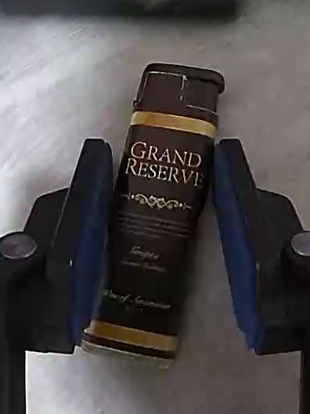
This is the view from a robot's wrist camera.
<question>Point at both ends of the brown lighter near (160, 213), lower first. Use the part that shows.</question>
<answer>(131, 358) and (186, 66)</answer>
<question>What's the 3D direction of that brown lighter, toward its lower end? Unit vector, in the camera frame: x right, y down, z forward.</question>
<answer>x=-0.18, y=0.97, z=-0.17</answer>
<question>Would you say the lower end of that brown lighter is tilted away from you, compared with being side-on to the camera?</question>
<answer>No</answer>
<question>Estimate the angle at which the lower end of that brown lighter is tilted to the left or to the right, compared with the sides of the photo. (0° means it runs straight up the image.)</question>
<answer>To the left by 11°</answer>
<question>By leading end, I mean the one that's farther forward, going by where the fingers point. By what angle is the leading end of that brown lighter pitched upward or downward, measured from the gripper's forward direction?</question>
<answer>Upward by 44°</answer>
